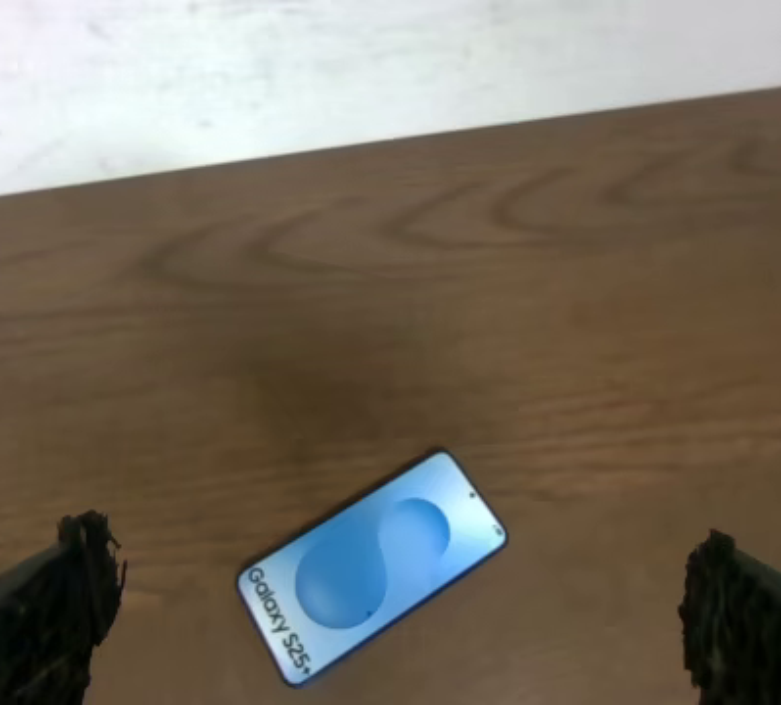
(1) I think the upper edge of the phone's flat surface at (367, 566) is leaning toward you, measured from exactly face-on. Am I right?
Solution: no
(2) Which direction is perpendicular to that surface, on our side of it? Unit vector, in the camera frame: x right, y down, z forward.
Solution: [0.05, -0.50, -0.87]
